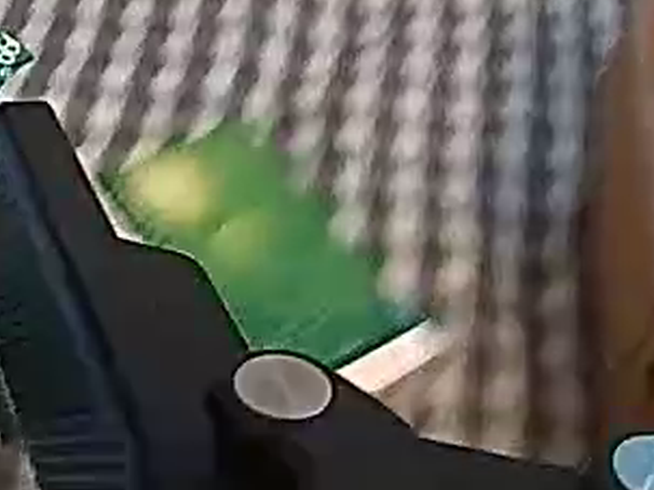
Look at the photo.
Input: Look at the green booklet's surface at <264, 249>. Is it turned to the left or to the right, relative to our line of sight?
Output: Right.
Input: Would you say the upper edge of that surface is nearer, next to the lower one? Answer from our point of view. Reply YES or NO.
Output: NO
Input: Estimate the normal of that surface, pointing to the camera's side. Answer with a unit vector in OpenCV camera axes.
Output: x=0.17, y=-0.64, z=-0.75
